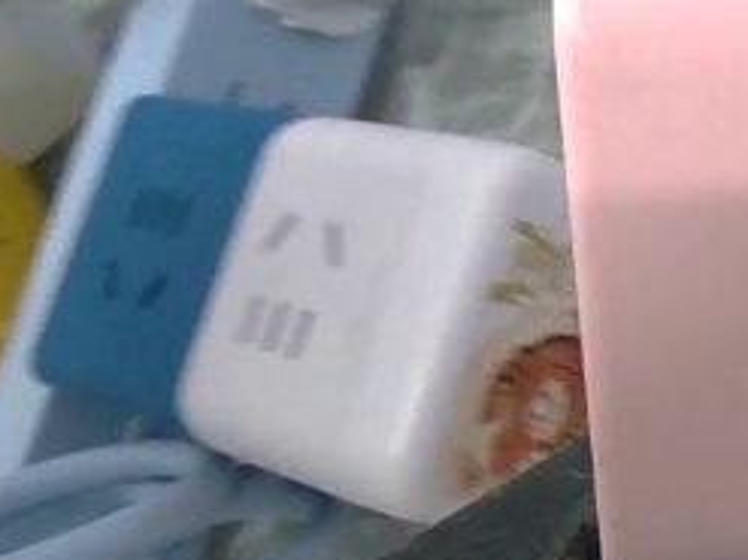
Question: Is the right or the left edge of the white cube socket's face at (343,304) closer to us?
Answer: the right edge

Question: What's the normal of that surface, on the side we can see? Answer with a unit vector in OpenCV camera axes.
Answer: [-0.71, -0.25, -0.65]

